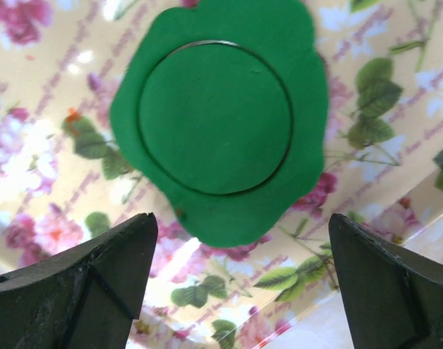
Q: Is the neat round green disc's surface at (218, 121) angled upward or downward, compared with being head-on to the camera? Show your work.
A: Normal (right, down, forward): x=-0.15, y=0.42, z=-0.90
Result: downward
